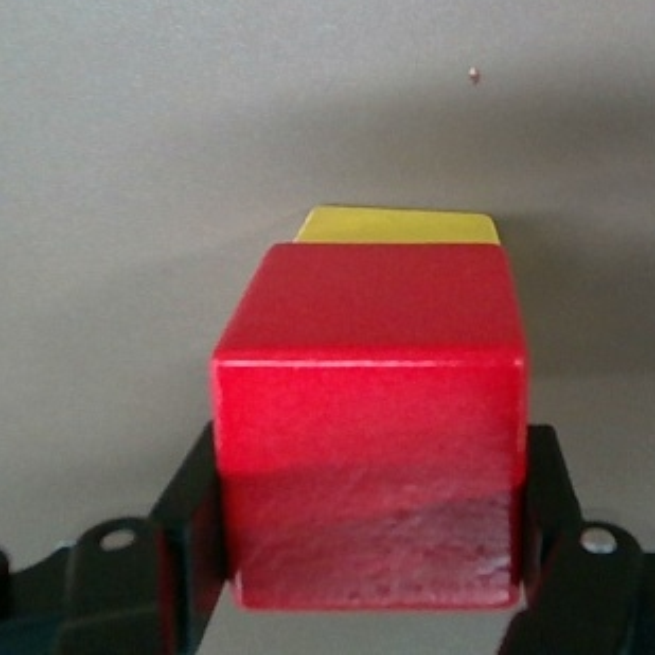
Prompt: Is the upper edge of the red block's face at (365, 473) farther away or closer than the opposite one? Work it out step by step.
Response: Normal (right, down, forward): x=-0.12, y=0.39, z=-0.91
Result: Closer.

